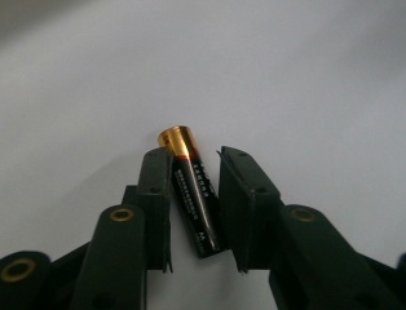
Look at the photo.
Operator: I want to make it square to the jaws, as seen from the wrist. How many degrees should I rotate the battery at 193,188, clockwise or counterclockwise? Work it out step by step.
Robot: Ends: upper 176,126; lower 211,255
Axis, lower to upper (right, down, forward): [-0.27, -0.91, 0.30]
Fingers: [-0.12, -0.32, 0.94]
Result: Turn it clockwise by 17°.
